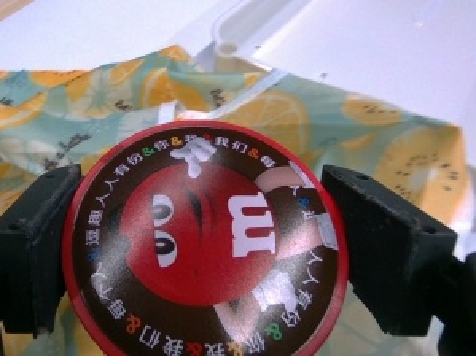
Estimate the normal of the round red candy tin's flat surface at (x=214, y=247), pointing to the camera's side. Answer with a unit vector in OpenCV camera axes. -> (0.19, -0.37, -0.91)
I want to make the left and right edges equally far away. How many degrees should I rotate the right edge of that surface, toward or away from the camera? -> Turn it 8 degrees toward the camera.
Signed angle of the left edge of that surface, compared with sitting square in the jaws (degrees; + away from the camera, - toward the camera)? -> -1
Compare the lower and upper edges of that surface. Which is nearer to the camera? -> The lower edge.
